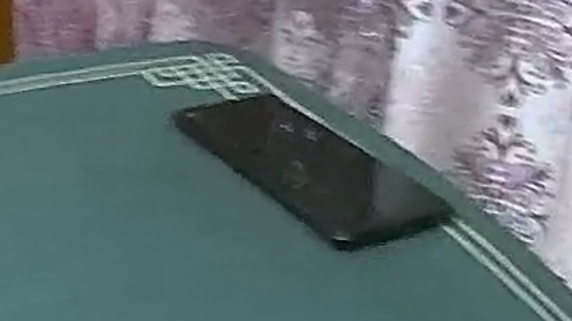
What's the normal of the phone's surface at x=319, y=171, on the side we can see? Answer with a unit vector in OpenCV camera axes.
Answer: [0.09, -0.90, -0.43]
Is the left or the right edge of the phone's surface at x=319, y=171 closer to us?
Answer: Left
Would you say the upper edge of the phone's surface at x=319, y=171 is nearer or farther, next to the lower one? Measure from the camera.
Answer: Farther
